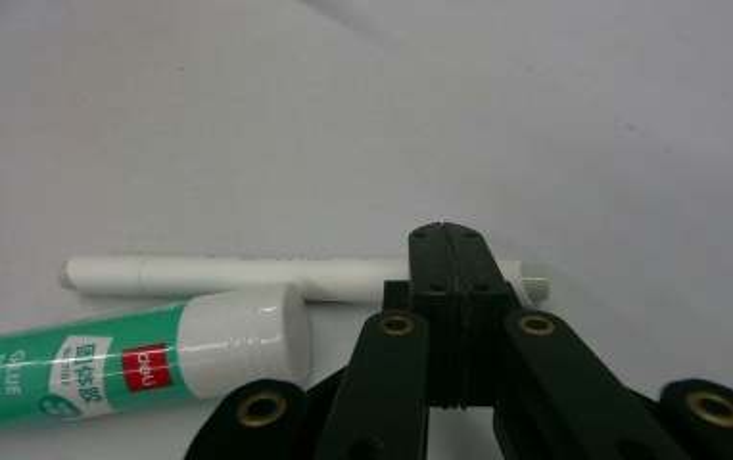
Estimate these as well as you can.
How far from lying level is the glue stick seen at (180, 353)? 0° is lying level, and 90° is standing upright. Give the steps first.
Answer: Ends: right (309, 326); left (0, 391)
Axis, left to right (right, down, forward): x=0.98, y=-0.20, z=-0.04
Up: x=-0.16, y=-0.51, z=-0.85
Result: 1 degree
